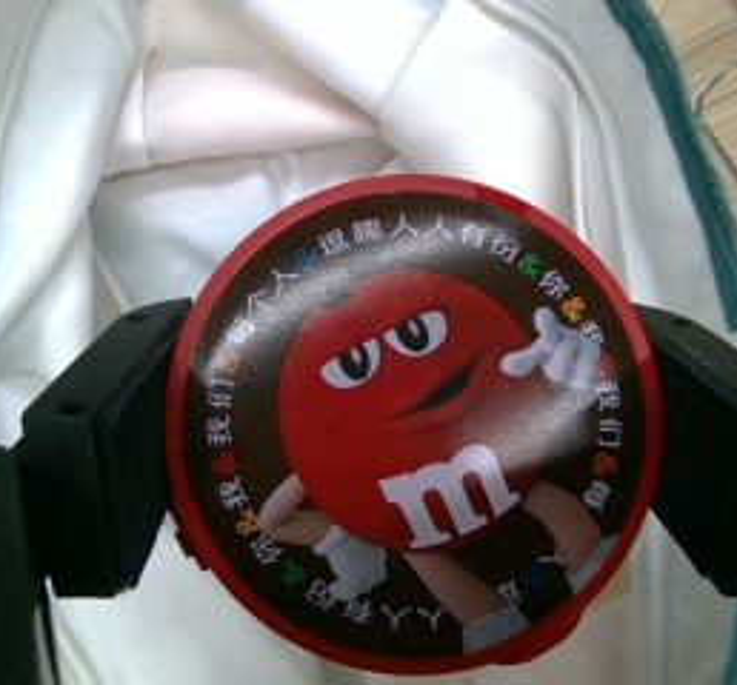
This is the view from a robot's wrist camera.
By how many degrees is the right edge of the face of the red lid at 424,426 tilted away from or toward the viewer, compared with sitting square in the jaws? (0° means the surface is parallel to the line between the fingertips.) 0°.
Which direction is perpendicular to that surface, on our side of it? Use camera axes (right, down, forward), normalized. x=0.01, y=-0.05, z=-1.00
